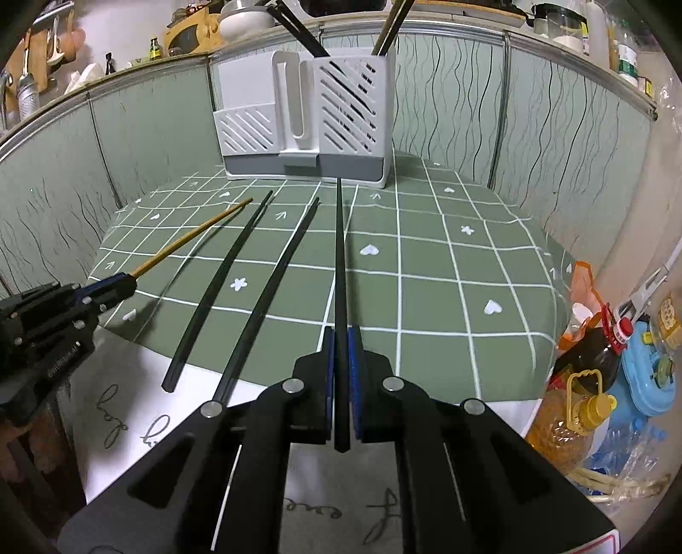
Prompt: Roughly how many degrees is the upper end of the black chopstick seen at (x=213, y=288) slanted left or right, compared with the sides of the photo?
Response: 28° right

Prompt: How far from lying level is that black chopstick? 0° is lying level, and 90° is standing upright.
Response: 1°

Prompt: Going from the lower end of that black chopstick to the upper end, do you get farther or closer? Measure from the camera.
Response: Farther

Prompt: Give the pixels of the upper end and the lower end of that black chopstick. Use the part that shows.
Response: (x=273, y=191) and (x=166, y=391)

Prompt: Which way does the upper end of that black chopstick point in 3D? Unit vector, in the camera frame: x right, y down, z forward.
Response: (0.11, -0.71, 0.69)

